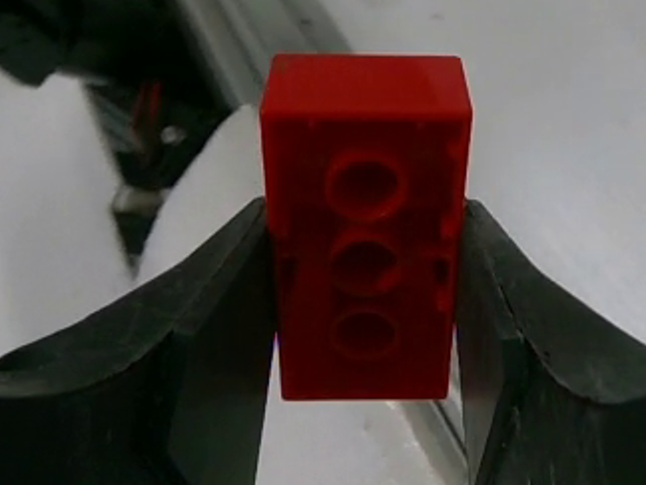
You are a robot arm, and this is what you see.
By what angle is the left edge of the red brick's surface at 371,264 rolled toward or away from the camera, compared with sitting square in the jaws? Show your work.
Normal (right, down, forward): [-0.06, 0.62, -0.79]
Line between the fingertips: [0.99, 0.01, -0.10]
Result: 2° toward the camera.
